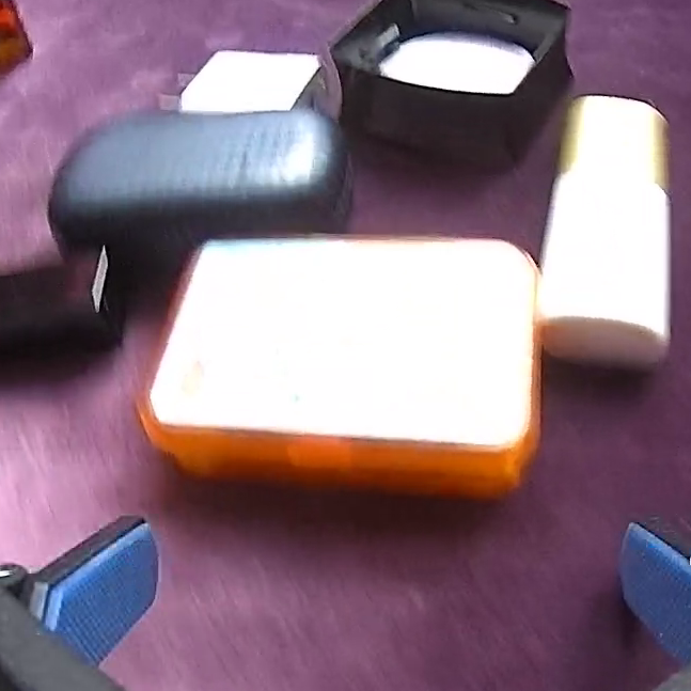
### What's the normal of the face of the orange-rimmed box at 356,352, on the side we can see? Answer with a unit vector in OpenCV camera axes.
(-0.16, -0.58, -0.80)

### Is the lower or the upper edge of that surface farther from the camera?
Upper

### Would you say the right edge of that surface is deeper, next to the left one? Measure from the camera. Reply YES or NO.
NO

